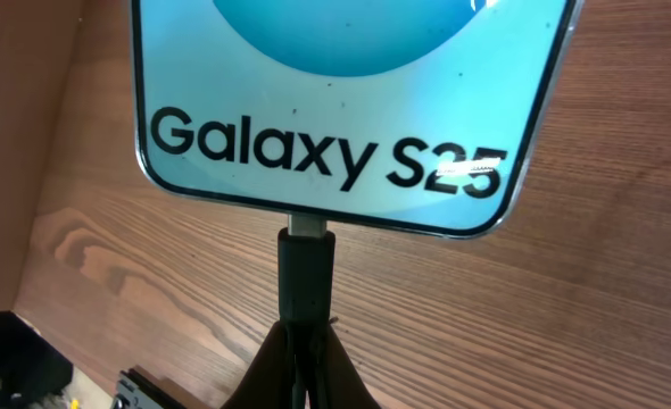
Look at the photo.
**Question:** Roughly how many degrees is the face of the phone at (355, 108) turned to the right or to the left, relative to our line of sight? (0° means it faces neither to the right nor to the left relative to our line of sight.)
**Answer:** 3° left

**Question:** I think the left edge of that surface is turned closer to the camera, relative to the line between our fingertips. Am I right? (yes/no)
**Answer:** No

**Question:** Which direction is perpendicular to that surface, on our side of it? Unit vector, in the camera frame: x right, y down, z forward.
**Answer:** x=-0.10, y=0.30, z=-0.95

